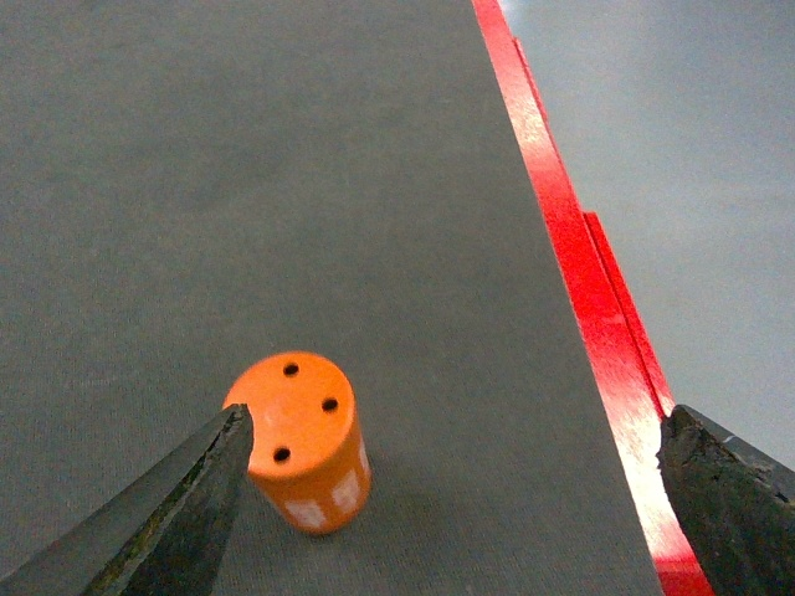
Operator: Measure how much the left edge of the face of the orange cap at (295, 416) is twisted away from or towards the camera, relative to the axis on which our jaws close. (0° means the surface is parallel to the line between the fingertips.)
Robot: 1° towards
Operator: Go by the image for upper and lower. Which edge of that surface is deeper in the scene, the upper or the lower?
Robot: upper
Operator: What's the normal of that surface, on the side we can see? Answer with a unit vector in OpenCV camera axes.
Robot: (0.01, -0.62, -0.78)
